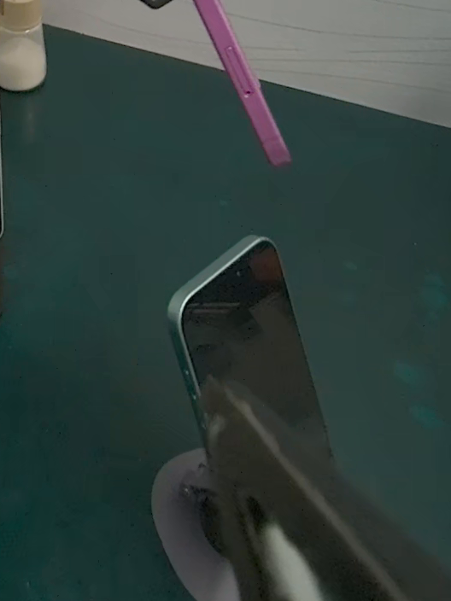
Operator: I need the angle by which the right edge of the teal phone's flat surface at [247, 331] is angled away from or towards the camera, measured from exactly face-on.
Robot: Away by 53 deg.
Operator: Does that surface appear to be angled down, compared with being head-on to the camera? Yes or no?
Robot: Yes.
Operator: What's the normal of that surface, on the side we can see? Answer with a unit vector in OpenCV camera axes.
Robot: [0.76, 0.22, -0.61]
